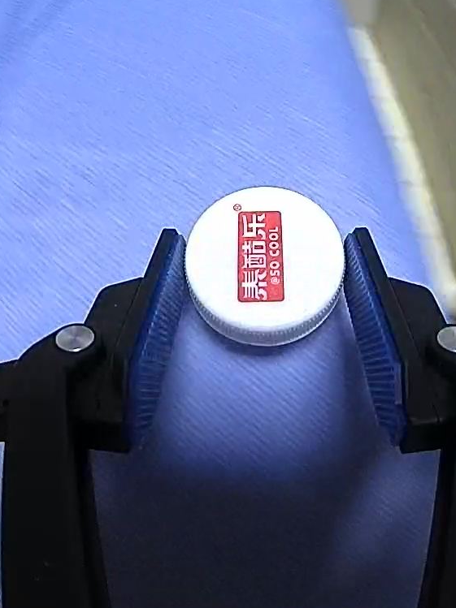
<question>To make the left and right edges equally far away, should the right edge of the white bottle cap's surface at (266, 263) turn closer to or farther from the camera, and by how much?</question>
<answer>0 degrees</answer>
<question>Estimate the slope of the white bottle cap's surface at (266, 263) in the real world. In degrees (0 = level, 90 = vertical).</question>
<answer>3 degrees</answer>
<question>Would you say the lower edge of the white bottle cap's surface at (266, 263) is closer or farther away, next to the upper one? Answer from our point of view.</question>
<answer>closer</answer>
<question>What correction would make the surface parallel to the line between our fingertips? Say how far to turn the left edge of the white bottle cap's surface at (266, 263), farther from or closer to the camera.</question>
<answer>0 degrees</answer>
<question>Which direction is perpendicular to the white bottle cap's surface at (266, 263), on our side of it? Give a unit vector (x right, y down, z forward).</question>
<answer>x=-0.06, y=-0.25, z=-0.97</answer>
